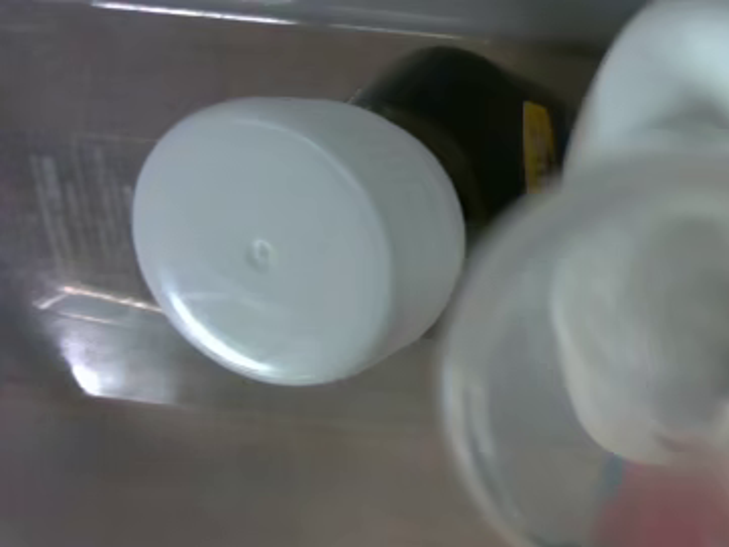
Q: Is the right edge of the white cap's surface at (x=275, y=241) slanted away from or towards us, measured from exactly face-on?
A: Towards
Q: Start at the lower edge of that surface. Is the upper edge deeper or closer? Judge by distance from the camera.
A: Closer
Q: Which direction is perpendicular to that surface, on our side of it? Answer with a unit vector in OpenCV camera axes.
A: (-0.40, 0.18, -0.90)
